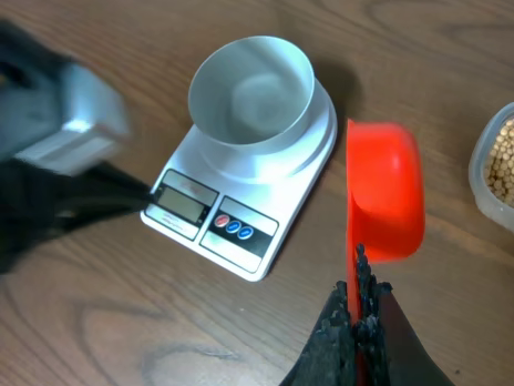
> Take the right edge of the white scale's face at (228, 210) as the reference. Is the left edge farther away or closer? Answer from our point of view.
farther away
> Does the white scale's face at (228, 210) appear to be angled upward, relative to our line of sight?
yep
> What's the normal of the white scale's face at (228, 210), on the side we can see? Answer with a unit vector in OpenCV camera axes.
[-0.37, -0.23, -0.90]
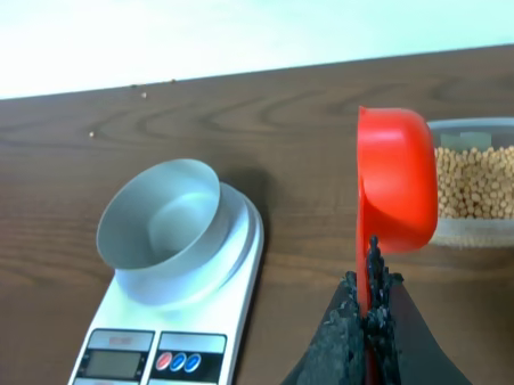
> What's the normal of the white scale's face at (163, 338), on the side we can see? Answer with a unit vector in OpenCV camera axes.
[-0.40, -0.47, -0.79]
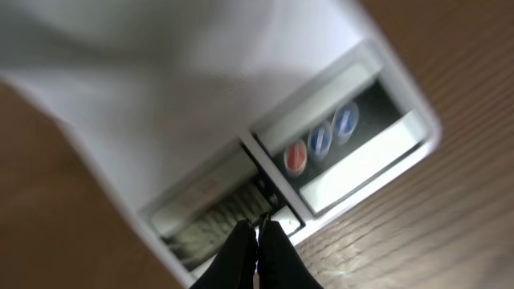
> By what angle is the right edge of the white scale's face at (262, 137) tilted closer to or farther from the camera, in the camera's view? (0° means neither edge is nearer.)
closer to the camera by 2 degrees
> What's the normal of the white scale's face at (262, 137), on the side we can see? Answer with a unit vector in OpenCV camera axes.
[-0.05, 0.11, -0.99]
